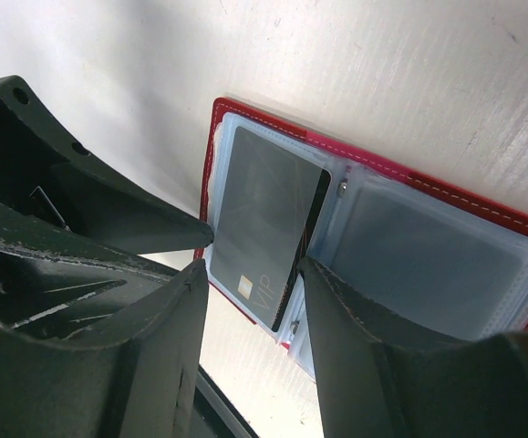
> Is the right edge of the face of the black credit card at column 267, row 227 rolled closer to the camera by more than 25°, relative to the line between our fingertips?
yes
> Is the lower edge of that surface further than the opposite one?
yes
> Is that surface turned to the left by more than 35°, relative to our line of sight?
yes
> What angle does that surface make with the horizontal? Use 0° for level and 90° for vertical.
1°
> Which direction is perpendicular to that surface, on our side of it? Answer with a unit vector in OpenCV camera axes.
[-0.68, 0.17, -0.71]
